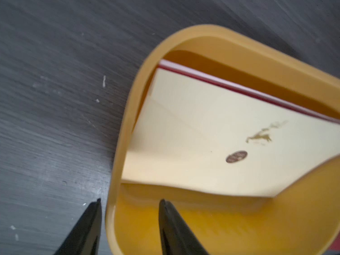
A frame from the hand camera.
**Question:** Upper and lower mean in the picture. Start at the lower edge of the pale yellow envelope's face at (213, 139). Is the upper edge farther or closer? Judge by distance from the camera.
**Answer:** closer

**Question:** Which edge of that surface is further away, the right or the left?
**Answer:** the right edge

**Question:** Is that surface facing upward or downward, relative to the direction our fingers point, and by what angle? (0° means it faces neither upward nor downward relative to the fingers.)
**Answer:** 1° downward

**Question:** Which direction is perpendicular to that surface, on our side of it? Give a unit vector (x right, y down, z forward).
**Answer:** x=0.38, y=0.47, z=-0.79

